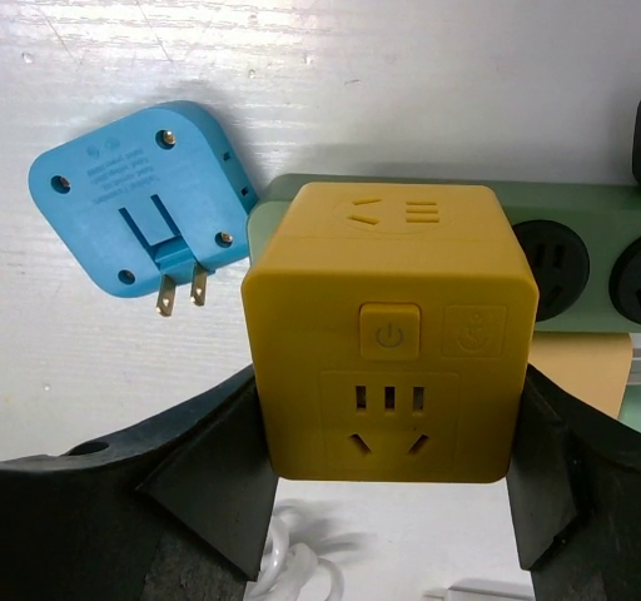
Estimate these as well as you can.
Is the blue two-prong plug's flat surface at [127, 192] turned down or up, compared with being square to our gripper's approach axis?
up
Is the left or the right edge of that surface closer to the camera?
right
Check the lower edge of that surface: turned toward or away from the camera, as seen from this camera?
away
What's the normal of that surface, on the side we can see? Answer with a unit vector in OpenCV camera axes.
x=-0.14, y=0.48, z=-0.86
